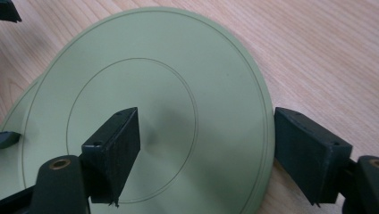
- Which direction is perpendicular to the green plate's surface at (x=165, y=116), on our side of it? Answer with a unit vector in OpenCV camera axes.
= [-0.19, -0.20, -0.96]
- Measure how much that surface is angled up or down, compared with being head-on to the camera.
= Up by 10°.
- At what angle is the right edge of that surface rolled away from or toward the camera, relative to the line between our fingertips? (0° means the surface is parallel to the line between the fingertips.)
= Toward by 11°.
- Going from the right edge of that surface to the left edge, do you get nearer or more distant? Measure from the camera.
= More distant.
